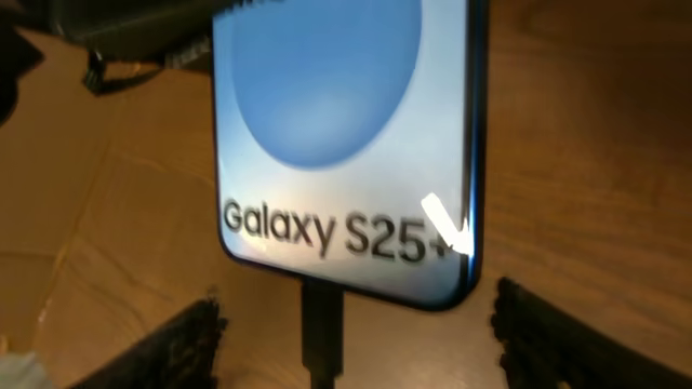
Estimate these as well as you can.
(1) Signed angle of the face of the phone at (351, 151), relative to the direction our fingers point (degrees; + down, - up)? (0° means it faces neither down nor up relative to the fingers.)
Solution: -19
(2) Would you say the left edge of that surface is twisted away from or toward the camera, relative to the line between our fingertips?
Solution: away
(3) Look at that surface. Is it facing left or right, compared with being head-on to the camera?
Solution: left
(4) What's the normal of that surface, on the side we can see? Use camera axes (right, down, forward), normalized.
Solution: (-0.50, 0.09, -0.86)
